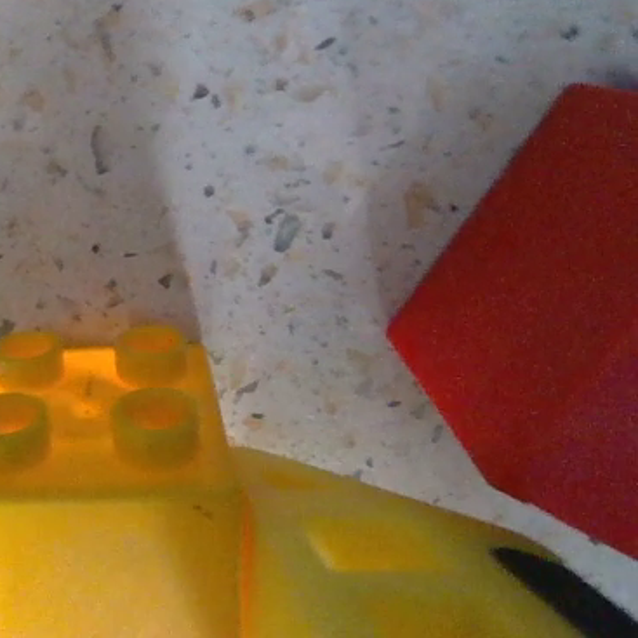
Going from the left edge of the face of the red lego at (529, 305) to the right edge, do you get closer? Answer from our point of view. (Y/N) Y
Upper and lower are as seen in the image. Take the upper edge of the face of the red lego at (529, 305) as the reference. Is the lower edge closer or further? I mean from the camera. closer
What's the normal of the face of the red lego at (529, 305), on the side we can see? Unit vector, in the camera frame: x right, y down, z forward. [-0.82, -0.41, -0.41]
